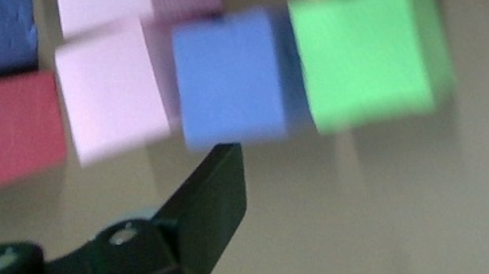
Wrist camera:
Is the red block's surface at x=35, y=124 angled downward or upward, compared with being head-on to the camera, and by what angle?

Up by 10 deg

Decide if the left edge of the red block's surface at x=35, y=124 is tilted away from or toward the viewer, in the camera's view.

Toward

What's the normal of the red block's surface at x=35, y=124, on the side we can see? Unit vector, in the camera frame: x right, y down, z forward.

x=0.81, y=-0.15, z=-0.57

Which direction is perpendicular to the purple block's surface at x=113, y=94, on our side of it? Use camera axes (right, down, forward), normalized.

x=-0.53, y=0.25, z=-0.81

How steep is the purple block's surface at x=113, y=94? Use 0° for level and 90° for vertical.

1 deg

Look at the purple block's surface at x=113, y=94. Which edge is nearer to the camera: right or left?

Right

